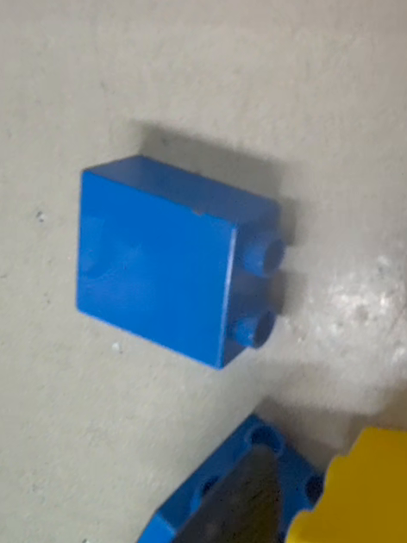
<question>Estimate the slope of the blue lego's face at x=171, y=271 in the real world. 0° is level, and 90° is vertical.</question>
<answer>0°.</answer>
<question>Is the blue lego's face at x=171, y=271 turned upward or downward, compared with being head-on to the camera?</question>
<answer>Down.</answer>
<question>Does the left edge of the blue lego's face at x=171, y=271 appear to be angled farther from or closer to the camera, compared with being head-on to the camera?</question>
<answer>Farther.</answer>
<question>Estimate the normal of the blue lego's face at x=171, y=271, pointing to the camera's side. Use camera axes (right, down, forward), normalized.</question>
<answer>x=-0.61, y=0.34, z=-0.72</answer>
